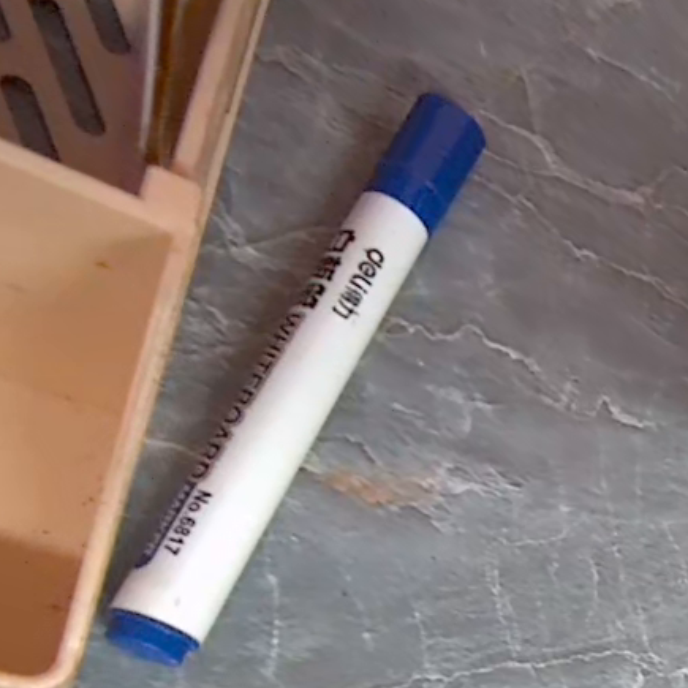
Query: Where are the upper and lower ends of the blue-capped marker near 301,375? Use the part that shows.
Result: 456,104 and 141,657
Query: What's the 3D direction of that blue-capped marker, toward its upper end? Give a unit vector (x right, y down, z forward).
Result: x=0.45, y=-0.79, z=0.42
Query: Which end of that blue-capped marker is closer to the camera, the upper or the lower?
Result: the lower end
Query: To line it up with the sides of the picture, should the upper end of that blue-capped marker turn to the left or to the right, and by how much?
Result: turn it to the left by 30 degrees
